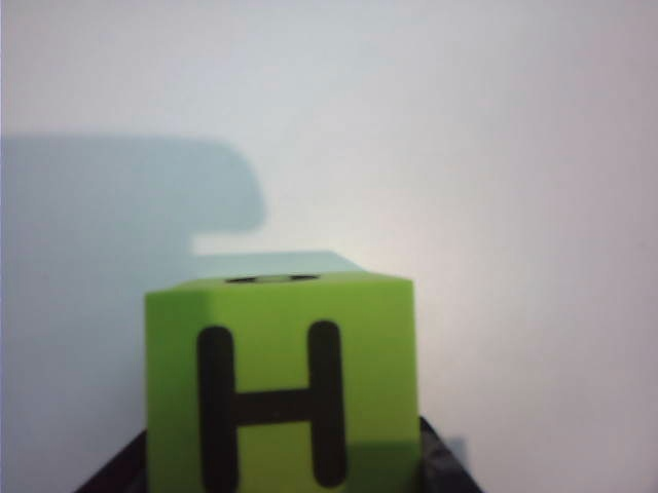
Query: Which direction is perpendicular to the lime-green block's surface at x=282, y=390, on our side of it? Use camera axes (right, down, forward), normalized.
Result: (0.10, -0.02, -1.00)
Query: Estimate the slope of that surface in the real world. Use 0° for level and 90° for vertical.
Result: 1 degree
